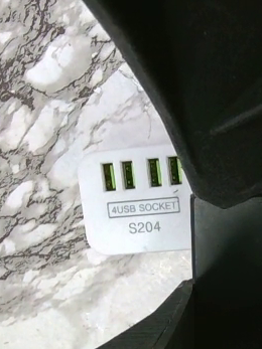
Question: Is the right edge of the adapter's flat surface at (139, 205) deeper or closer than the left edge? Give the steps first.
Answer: Normal (right, down, forward): [-0.39, -0.04, -0.92]
Result: Closer.

